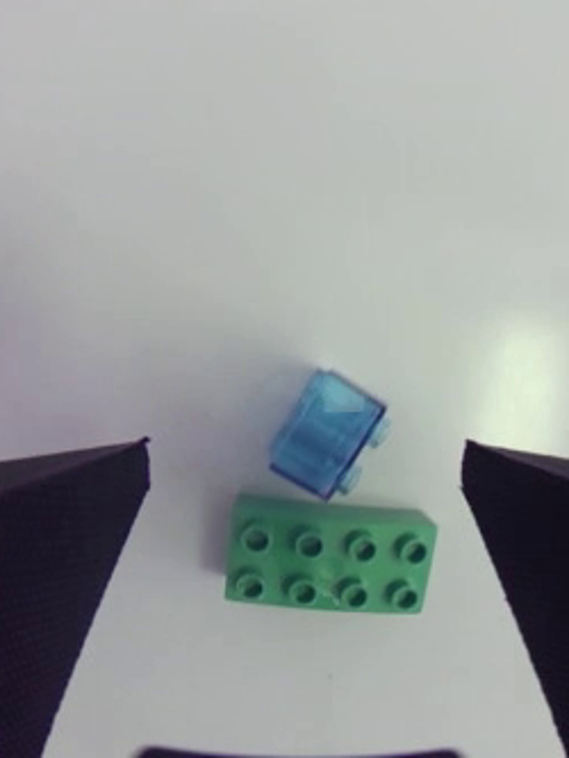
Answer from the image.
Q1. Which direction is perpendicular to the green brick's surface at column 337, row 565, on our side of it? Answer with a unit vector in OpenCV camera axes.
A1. x=-0.01, y=0.05, z=-1.00

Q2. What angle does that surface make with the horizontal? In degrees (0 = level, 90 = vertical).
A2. 1°

